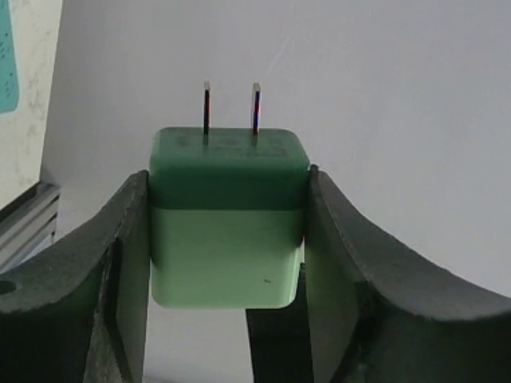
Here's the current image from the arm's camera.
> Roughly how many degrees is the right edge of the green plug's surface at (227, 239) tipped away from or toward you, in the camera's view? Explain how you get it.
Normal (right, down, forward): (0.12, 0.50, -0.86)
Result: 5 deg away
